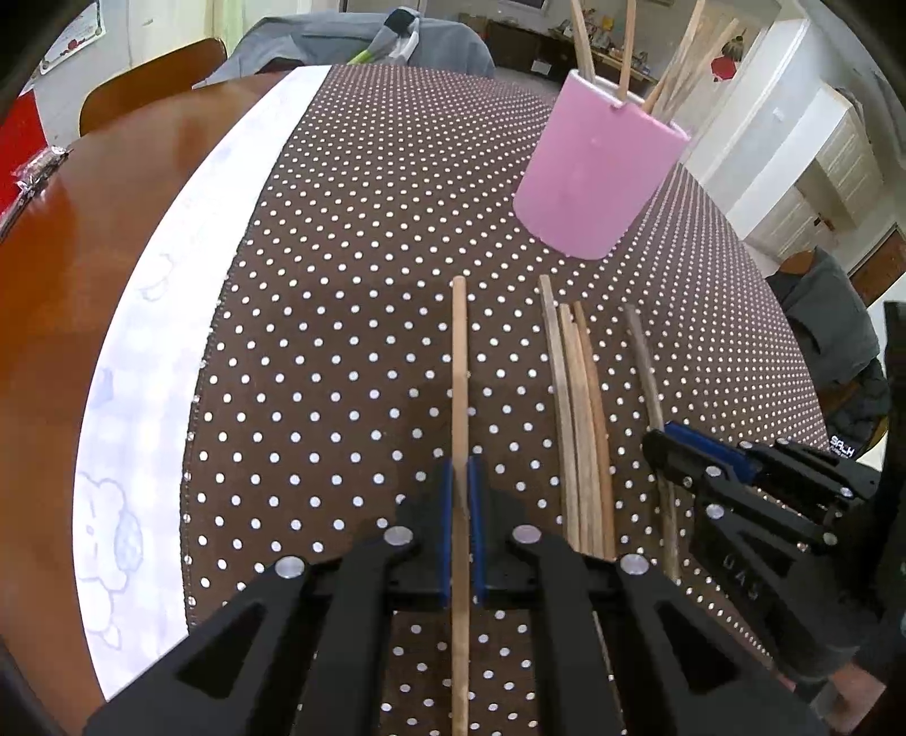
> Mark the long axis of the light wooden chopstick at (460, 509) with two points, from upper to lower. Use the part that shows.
(459, 275) and (460, 735)
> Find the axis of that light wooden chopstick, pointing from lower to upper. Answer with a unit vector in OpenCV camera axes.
(0.00, -0.88, 0.47)
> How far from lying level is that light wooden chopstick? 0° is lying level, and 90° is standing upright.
0°
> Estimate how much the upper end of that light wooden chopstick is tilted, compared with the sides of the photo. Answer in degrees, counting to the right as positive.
0
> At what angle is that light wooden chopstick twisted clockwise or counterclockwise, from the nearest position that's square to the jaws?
0°
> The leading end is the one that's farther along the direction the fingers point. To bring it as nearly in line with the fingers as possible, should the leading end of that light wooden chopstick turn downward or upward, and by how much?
turn it down by 49°
